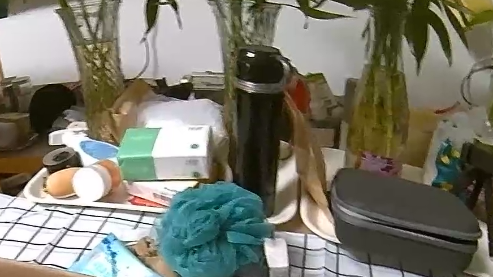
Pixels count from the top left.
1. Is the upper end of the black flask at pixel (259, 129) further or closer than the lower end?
closer
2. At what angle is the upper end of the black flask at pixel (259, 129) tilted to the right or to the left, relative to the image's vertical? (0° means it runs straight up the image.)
3° right
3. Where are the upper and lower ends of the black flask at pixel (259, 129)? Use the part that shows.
(261, 45) and (254, 214)
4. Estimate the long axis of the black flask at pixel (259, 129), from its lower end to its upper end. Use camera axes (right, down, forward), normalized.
[0.06, -0.91, -0.41]
